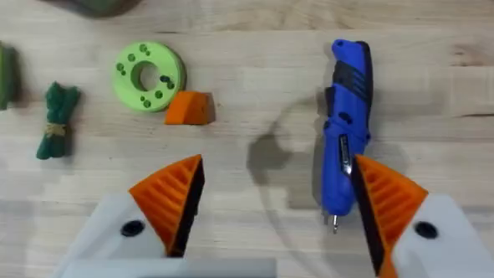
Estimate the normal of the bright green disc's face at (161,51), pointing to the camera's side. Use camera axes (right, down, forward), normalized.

[-0.16, 0.05, -0.99]

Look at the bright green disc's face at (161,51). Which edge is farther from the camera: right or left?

left

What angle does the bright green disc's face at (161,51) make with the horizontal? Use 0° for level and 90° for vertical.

0 degrees

